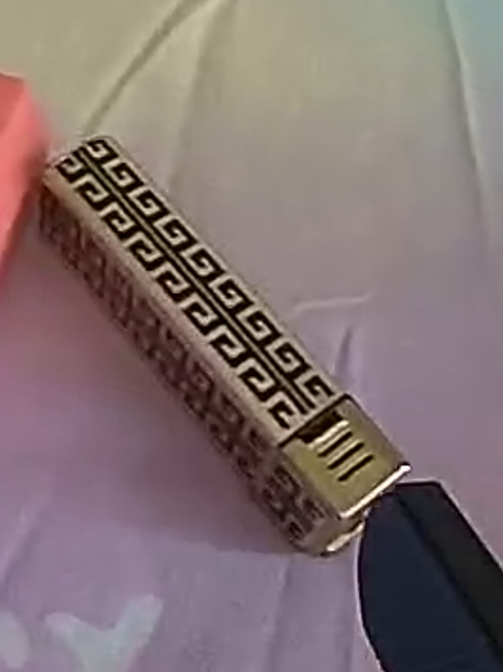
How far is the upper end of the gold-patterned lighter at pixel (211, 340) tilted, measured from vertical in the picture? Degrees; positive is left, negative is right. 39
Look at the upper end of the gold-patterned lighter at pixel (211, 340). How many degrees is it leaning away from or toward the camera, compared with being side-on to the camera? 17 degrees away from the camera.
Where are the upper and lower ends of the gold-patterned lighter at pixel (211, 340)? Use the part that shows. (56, 152) and (364, 530)
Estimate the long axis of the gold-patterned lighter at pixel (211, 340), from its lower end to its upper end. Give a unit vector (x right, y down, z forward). x=-0.62, y=-0.74, z=0.27
